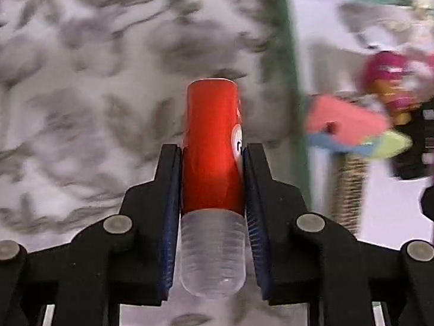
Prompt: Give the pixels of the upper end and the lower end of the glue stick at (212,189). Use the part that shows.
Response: (210,79) and (215,298)

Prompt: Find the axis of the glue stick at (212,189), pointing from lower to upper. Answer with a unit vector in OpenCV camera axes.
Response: (-0.03, -0.97, 0.23)

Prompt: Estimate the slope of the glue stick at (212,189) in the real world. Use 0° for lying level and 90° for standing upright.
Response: 0 deg

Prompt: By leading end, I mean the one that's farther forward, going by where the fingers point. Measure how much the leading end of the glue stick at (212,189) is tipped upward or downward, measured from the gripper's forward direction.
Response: Up by 46 deg

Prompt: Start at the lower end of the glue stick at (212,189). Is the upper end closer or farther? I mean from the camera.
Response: Farther

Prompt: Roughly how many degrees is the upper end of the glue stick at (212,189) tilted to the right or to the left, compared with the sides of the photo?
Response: Left by 1 deg

